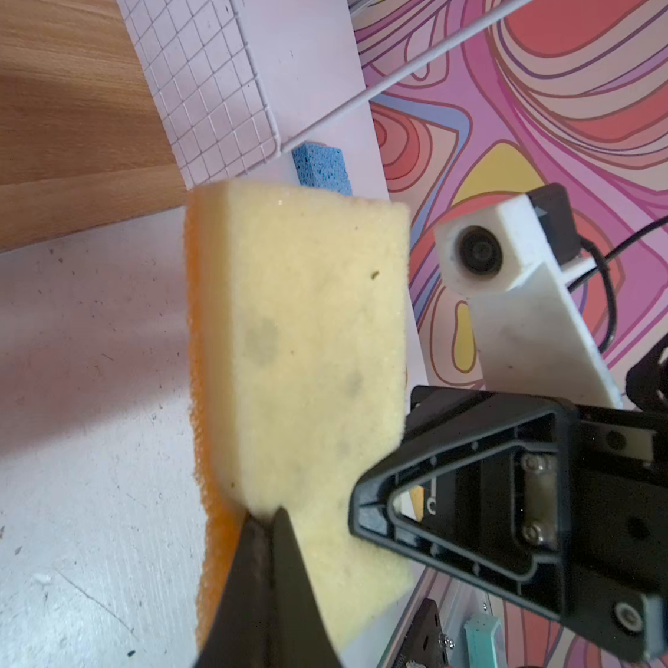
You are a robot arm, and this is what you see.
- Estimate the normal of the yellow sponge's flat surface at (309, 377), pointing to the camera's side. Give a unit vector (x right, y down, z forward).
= x=0.72, y=0.14, z=-0.68
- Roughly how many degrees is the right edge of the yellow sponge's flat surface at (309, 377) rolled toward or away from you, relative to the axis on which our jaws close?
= away by 35 degrees
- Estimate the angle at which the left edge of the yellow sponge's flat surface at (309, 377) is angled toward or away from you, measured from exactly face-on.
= toward by 43 degrees
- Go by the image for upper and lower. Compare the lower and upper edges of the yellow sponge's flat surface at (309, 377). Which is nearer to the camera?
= upper
